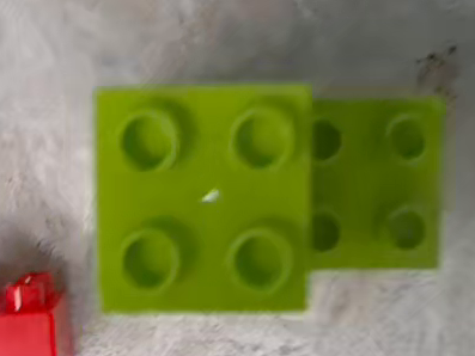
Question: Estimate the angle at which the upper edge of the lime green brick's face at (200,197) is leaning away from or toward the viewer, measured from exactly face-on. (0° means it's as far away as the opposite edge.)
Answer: toward the viewer by 5°

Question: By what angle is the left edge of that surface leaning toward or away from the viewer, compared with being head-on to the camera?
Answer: toward the viewer by 3°

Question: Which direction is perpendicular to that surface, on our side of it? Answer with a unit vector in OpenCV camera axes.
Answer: [0.10, 0.06, -0.99]

